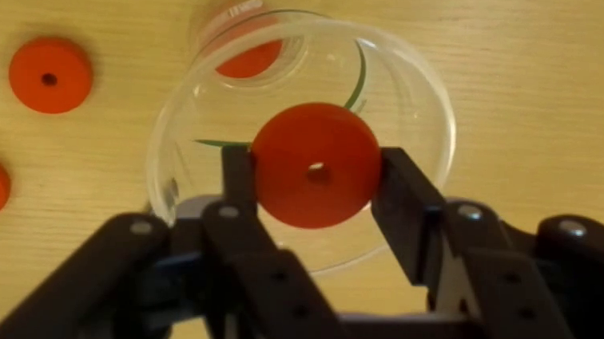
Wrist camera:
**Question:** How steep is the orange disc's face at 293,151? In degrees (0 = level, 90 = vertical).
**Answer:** 15°

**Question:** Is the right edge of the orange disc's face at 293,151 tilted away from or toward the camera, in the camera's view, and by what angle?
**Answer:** Away by 6°

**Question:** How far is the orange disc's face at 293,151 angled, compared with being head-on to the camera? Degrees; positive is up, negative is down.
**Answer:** -20

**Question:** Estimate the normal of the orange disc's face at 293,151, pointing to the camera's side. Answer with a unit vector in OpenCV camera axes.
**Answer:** (0.11, 0.37, -0.92)

